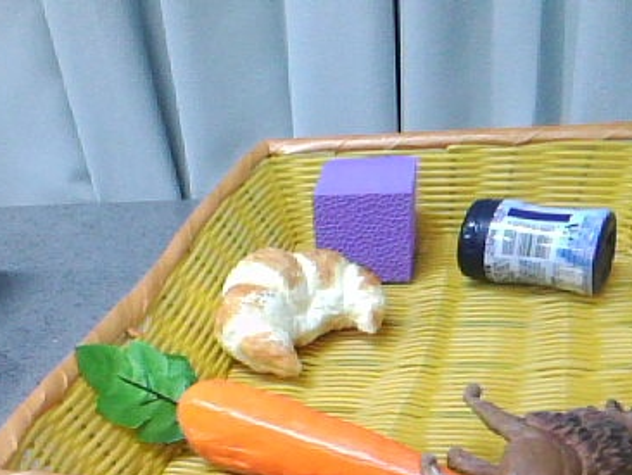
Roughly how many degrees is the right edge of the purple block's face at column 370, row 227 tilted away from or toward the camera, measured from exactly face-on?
toward the camera by 2°
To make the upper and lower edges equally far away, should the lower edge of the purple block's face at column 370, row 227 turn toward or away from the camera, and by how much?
turn it toward the camera by 24°
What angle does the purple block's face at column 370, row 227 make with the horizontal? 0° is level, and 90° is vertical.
90°
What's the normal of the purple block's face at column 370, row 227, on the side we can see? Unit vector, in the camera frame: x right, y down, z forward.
(-0.09, 0.42, -0.90)
